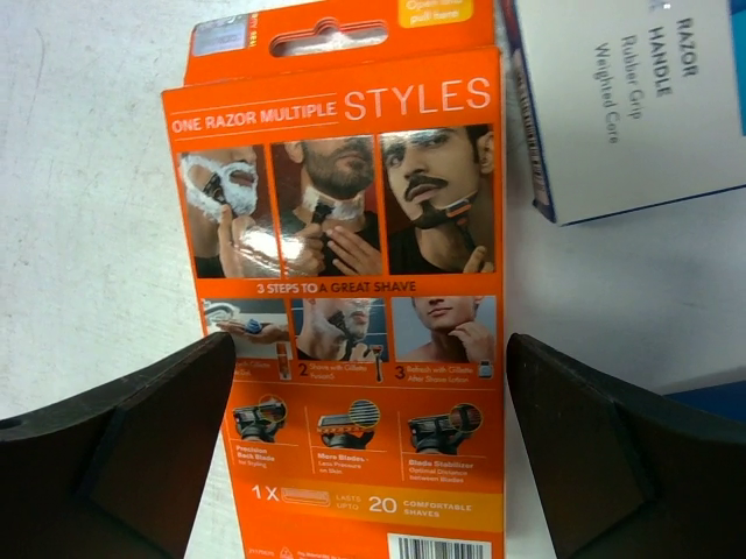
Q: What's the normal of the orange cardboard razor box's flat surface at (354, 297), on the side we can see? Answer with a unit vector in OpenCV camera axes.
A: x=-0.21, y=0.26, z=-0.94
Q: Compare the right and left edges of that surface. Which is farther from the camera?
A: the left edge
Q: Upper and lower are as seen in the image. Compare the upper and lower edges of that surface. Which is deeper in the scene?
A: the lower edge
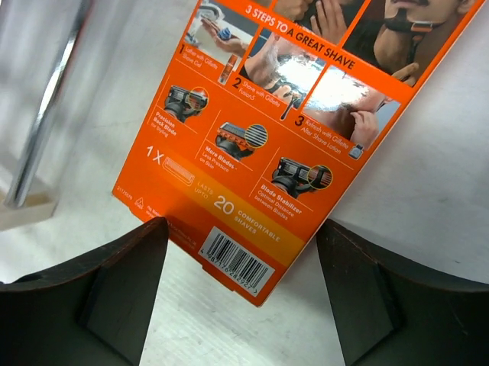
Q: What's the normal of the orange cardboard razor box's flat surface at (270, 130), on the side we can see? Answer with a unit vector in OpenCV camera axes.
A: x=-0.31, y=0.12, z=-0.94
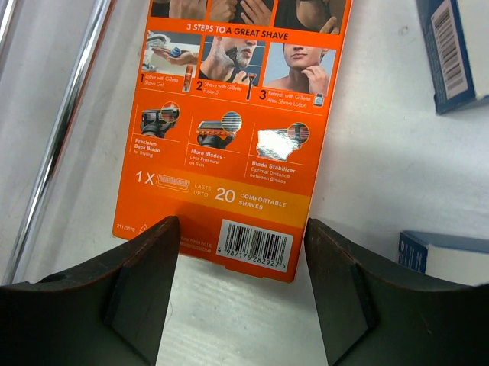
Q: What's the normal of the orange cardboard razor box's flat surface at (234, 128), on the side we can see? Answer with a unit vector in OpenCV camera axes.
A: x=-0.21, y=0.02, z=-0.98
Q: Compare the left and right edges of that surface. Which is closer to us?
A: the right edge
